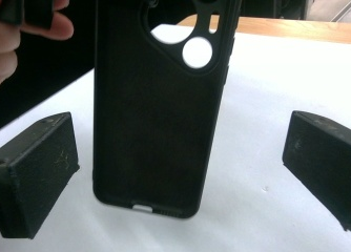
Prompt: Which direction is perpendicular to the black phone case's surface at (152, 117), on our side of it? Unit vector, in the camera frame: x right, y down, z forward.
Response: (-0.09, 0.32, -0.94)

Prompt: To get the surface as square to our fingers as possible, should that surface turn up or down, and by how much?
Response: turn it up by 1 deg

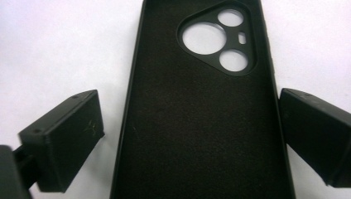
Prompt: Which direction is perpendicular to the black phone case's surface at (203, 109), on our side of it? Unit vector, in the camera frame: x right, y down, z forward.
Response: (-0.03, -0.40, -0.92)

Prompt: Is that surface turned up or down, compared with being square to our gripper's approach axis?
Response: up

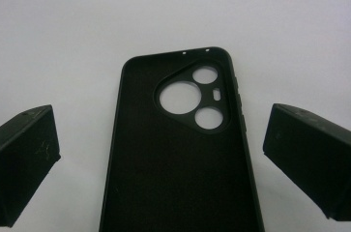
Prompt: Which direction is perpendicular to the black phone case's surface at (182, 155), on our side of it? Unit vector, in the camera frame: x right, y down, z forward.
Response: (-0.07, -0.53, -0.84)

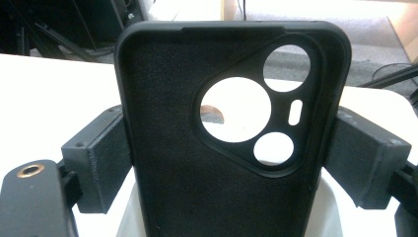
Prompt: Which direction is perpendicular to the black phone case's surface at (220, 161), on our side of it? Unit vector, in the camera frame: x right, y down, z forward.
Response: (-0.02, 0.33, -0.94)

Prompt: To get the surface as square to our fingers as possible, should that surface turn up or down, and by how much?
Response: turn it up by 1 deg

